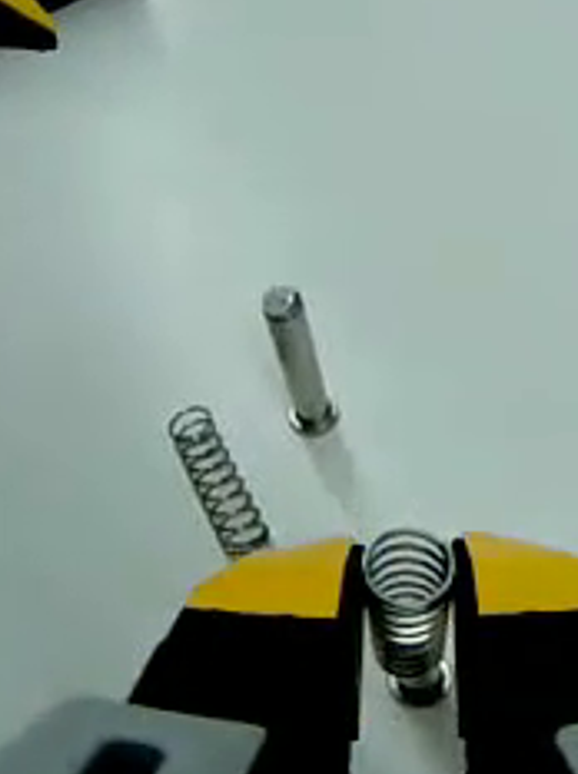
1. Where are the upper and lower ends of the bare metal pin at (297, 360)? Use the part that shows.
(276, 286) and (319, 434)
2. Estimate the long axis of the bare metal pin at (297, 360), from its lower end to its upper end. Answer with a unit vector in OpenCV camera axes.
(-0.19, -0.60, -0.78)
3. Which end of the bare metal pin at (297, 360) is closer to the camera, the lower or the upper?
Upper
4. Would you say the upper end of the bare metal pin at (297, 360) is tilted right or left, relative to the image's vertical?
Left
